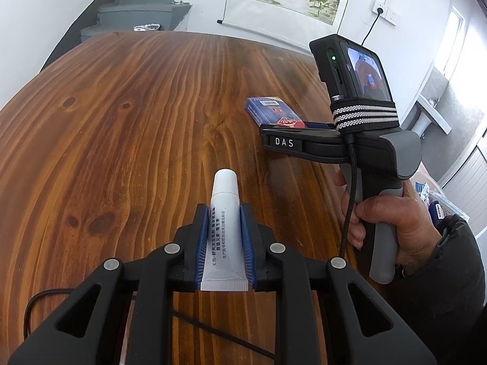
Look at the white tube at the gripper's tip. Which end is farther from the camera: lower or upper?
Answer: Upper
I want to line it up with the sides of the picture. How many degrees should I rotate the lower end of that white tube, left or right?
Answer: 0°
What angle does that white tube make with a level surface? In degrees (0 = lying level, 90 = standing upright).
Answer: 13°
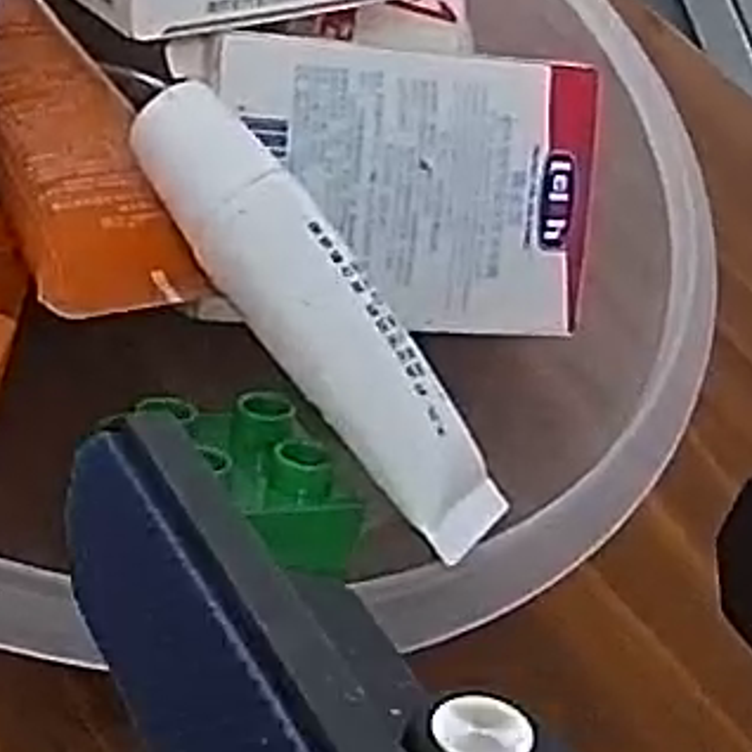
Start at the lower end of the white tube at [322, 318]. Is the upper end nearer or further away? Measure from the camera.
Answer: Further away
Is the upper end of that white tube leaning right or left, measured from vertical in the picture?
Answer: Left
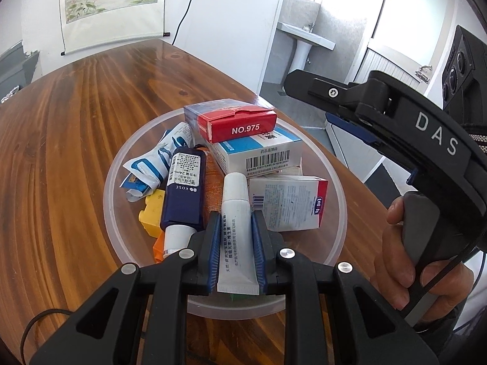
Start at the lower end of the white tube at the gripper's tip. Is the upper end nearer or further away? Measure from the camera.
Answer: Further away
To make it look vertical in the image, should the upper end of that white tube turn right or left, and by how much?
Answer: Turn it right by 1°
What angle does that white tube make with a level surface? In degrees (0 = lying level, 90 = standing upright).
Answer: 8°
